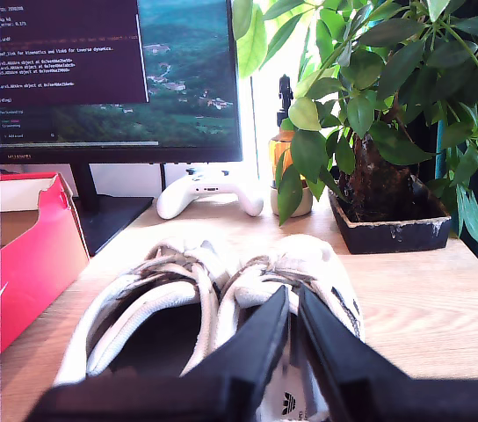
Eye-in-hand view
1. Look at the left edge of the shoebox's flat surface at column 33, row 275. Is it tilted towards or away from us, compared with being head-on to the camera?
Towards.
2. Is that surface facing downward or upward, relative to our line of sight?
Down.
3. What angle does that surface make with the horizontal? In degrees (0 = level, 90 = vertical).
87°.
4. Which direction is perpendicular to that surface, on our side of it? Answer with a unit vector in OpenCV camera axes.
[0.96, 0.08, -0.26]
